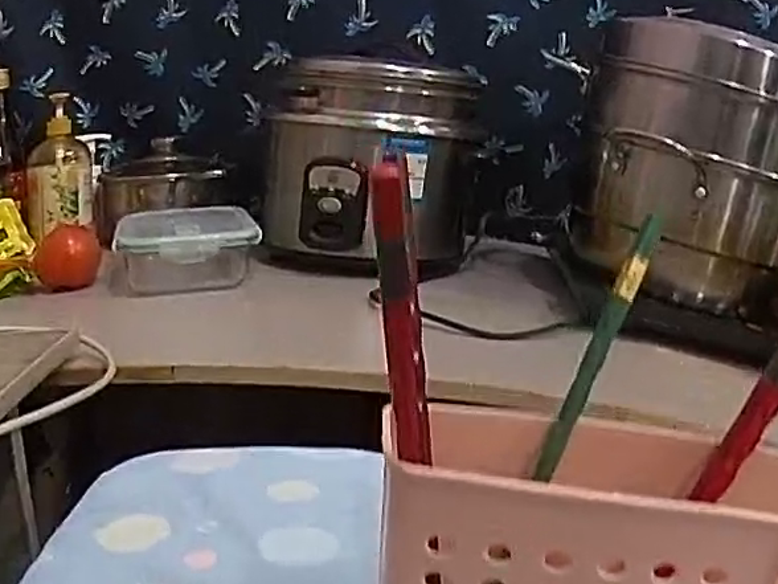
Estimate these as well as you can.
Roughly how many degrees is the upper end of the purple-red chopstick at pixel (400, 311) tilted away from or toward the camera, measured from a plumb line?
Toward the camera by 17 degrees.

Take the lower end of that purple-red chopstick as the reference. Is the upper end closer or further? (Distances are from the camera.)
Closer.

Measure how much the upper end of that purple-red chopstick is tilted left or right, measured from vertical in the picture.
Left by 6 degrees.

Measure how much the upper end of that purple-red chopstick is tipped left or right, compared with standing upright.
Left by 9 degrees.

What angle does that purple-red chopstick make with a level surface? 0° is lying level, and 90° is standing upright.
71 degrees.

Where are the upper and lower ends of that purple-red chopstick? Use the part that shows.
(384, 159) and (415, 466)

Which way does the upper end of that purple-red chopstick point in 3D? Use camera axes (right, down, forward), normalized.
(-0.09, -0.86, -0.50)

